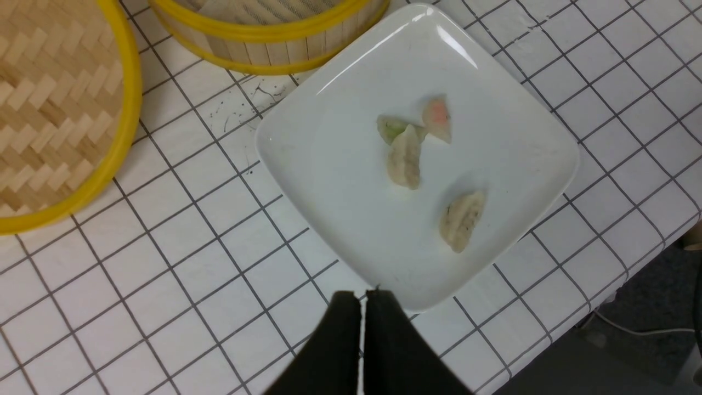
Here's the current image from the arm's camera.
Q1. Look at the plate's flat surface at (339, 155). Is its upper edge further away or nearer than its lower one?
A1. Further away.

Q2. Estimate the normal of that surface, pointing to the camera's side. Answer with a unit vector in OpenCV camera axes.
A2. x=0.04, y=-0.23, z=-0.97

